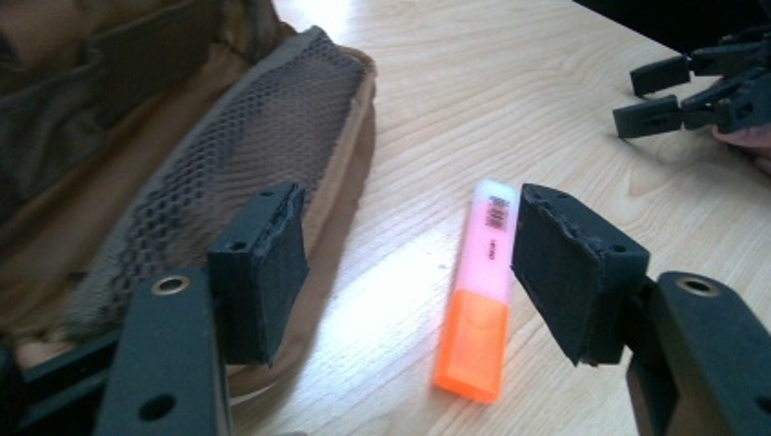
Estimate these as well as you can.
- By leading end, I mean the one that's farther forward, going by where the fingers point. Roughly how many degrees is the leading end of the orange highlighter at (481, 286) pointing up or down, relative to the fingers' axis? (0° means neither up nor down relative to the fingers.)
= 30 degrees up
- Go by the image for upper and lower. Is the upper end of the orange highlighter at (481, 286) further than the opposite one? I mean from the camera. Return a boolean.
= true
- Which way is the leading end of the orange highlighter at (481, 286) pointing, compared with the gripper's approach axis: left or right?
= right
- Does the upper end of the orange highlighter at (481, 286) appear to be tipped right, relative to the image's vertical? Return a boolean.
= true
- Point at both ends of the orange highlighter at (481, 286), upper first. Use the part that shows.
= (496, 181) and (465, 398)
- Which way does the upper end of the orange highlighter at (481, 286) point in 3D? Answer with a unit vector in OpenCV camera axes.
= (0.27, -0.71, 0.65)
